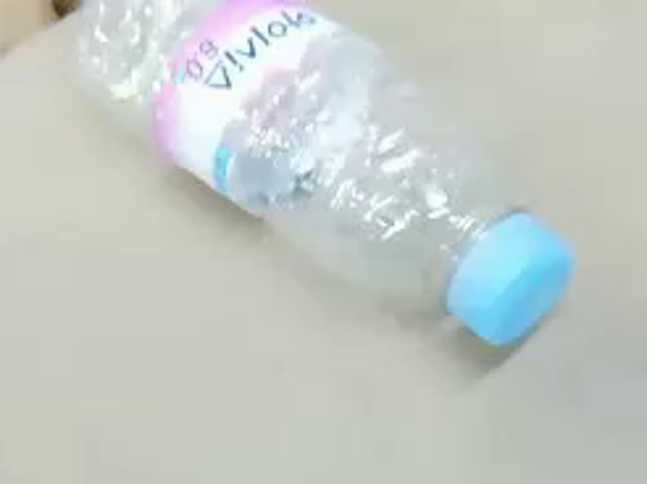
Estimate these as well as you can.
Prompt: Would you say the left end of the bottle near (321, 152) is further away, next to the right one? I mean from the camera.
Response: yes

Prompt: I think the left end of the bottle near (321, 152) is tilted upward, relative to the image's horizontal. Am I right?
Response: yes

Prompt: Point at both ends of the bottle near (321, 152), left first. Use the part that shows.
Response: (83, 8) and (546, 316)

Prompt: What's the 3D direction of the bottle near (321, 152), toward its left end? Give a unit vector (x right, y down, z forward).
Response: x=-0.76, y=-0.56, z=0.32

